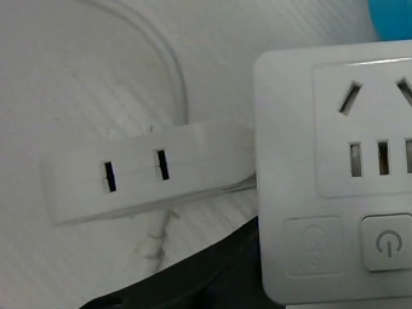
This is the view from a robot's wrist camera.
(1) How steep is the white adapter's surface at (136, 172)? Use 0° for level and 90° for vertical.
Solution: 4°
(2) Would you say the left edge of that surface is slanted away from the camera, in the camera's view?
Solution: yes
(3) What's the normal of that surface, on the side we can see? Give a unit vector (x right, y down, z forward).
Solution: (-0.34, 0.01, -0.94)
